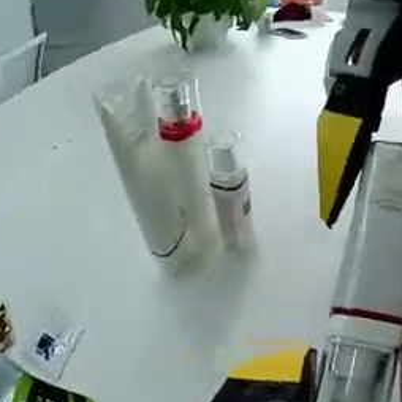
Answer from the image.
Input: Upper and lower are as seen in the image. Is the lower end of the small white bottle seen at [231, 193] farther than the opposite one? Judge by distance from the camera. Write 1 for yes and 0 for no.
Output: 1
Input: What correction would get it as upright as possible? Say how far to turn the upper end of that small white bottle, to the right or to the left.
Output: Turn it right by 2 degrees
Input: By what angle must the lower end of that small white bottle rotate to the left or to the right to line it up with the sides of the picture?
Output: Turn it left by 10 degrees
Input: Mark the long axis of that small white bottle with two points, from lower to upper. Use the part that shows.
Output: [242, 252] and [221, 135]
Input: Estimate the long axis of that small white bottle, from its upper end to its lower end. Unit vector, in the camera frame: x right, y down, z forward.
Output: x=0.20, y=0.79, z=0.57
